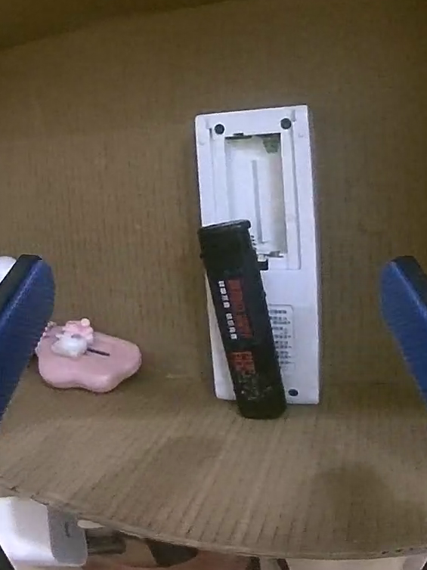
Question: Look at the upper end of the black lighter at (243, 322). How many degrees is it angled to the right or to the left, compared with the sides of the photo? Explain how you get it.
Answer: Ends: upper (221, 222); lower (265, 421)
Result: to the left by 12°

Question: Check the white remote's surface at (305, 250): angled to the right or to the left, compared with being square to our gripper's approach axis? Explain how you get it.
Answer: Normal (right, down, forward): (-0.31, 0.25, -0.92)
Fingers: (0.01, -0.54, 0.84)
Result: to the left

